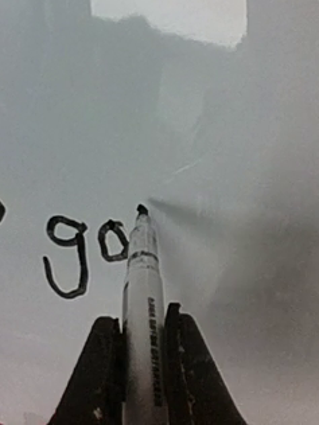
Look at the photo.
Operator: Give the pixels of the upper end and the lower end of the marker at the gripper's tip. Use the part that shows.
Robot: (141, 205) and (144, 424)
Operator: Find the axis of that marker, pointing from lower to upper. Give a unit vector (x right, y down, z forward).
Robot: x=-0.04, y=-0.45, z=0.89
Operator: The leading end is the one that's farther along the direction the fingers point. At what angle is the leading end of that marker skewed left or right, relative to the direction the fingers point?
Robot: 0°
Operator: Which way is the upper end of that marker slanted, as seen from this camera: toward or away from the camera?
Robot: away from the camera
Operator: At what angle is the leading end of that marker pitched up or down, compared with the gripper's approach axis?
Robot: 13° down
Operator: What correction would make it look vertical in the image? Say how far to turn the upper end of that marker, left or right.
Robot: turn it 1° right
